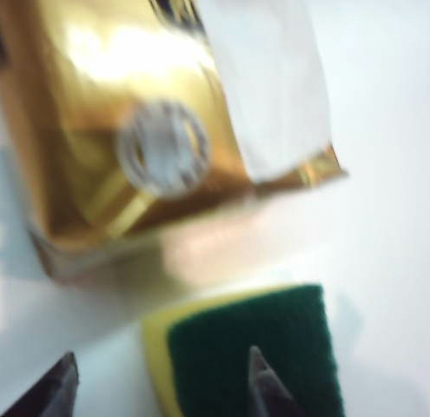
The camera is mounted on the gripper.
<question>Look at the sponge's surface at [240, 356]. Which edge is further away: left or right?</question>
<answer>right</answer>
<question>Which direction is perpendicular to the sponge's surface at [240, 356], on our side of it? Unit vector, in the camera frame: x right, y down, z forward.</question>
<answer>(0.53, -0.16, -0.83)</answer>
